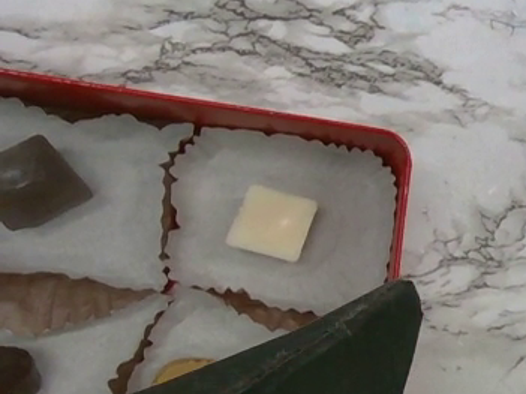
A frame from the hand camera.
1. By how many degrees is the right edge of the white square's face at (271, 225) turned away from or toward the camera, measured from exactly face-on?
Toward by 4°.
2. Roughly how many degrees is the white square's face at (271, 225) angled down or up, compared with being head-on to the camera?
Up by 4°.
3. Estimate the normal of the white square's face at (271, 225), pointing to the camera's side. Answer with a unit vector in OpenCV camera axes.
(-0.08, -0.11, -0.99)
